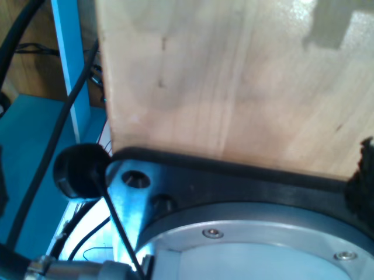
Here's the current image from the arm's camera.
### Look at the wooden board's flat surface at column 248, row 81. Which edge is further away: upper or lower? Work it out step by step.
Normal (right, down, forward): (-0.13, 0.70, -0.70)
Result: The lower edge

